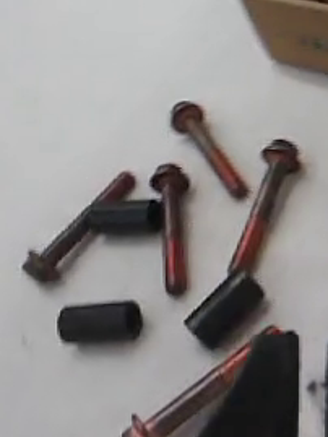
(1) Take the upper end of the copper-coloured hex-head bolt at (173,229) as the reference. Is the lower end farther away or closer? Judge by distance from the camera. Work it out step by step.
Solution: Ends: lower (176,295); upper (170,164)
Axis, upper to lower (right, down, forward): x=0.04, y=0.77, z=-0.64
Result: closer
